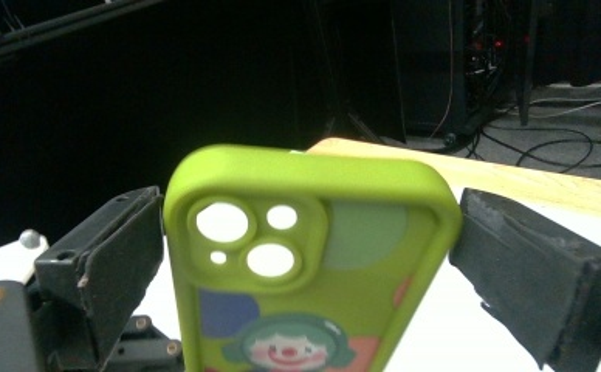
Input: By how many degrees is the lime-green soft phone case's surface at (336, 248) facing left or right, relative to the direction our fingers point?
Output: 1° left
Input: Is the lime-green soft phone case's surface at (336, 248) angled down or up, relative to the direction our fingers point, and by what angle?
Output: 18° down
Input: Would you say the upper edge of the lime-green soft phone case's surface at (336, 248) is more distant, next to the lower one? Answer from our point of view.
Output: no
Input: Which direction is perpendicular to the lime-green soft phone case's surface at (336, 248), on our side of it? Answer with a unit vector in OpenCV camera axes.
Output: (0.06, 0.58, -0.81)
